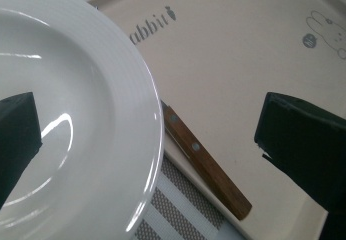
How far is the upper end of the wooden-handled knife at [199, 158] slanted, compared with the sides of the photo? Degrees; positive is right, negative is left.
-38
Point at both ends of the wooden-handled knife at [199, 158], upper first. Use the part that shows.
[159, 108] and [245, 217]
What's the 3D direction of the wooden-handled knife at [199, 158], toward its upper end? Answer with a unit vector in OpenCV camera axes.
x=-0.61, y=-0.79, z=0.05
